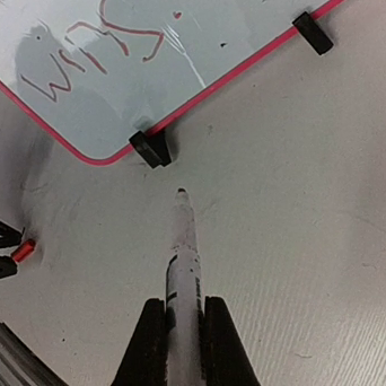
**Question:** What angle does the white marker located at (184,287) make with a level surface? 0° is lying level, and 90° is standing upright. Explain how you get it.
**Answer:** Ends: lower (182,385); upper (186,189)
Axis, upper to lower (right, down, forward): x=0.01, y=0.47, z=-0.88
Up: x=-0.55, y=-0.12, z=-0.83
Result: 42°

